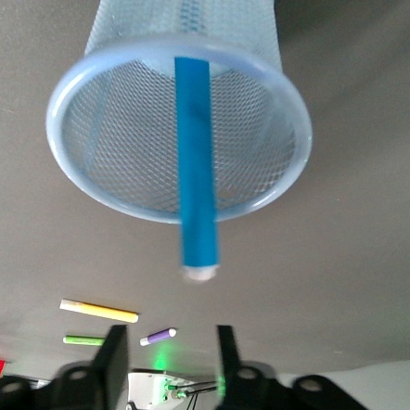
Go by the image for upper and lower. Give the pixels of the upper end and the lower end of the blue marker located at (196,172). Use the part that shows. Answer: (191,56) and (202,280)
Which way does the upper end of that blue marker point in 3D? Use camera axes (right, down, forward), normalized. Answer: (-0.05, -1.00, 0.07)
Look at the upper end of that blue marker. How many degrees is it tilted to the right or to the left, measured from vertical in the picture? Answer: 3 degrees left
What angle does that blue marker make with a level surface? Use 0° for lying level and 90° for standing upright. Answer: 59 degrees
